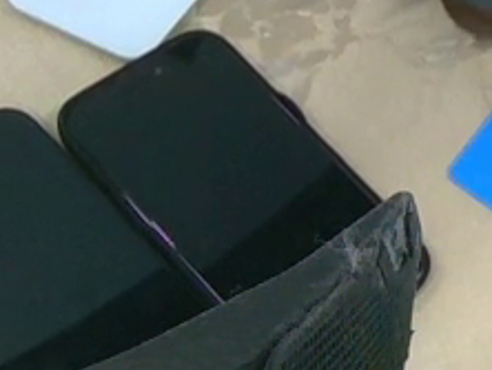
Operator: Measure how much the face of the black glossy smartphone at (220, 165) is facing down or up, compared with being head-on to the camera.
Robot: 25° up
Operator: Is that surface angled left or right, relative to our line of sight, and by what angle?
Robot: 1° left
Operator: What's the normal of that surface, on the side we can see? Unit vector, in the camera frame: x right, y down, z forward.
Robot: (0.00, -0.40, -0.92)
